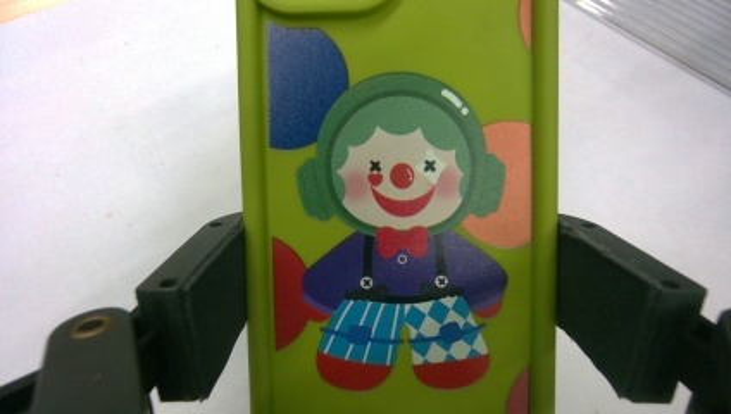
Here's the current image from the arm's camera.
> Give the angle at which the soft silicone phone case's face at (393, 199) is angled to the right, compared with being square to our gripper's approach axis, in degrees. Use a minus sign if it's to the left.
0
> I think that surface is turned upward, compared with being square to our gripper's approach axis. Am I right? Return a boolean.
true
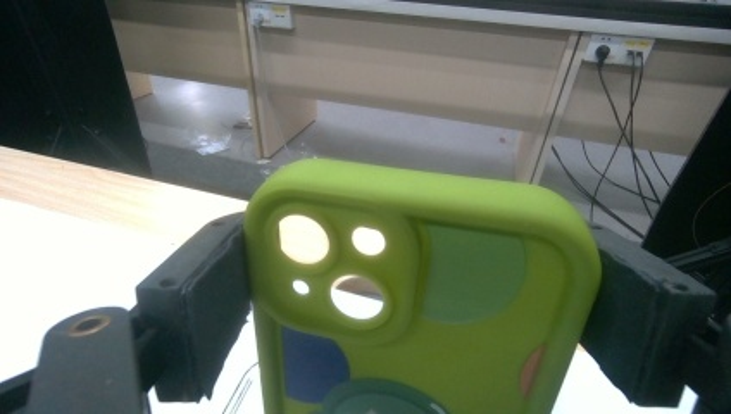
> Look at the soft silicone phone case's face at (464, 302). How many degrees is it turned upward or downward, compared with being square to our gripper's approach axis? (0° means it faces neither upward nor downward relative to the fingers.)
0°
